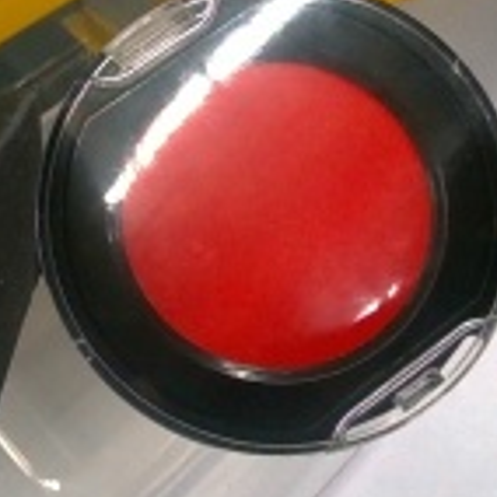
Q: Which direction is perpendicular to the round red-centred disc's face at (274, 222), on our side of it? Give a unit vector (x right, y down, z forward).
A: (0.04, -0.13, -0.99)
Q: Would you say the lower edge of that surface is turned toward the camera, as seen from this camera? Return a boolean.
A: true
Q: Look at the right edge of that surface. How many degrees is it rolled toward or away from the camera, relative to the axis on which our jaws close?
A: away by 1°
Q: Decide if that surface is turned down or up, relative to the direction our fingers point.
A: up
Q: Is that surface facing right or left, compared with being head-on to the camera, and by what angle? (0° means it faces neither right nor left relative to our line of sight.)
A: right by 5°
